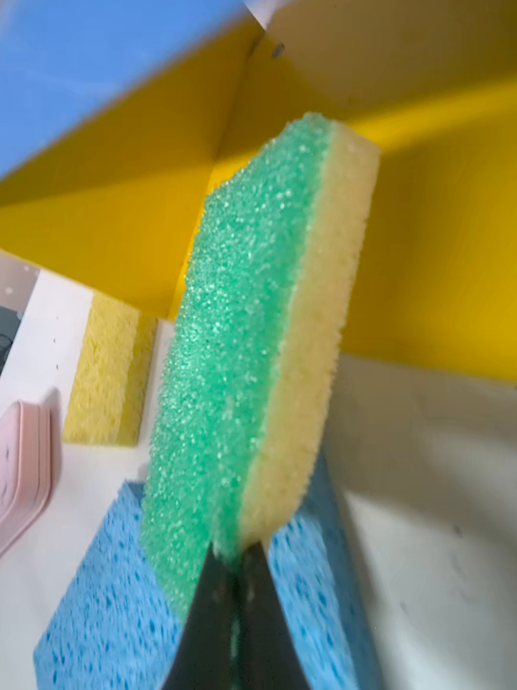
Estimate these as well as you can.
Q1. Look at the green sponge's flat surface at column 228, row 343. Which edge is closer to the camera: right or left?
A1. The right edge.

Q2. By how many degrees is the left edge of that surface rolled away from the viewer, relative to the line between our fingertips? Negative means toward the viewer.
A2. 58

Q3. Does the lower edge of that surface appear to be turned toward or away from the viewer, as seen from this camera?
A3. Toward the viewer.

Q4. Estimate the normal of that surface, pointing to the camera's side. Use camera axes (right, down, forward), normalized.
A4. x=-0.82, y=-0.18, z=-0.55

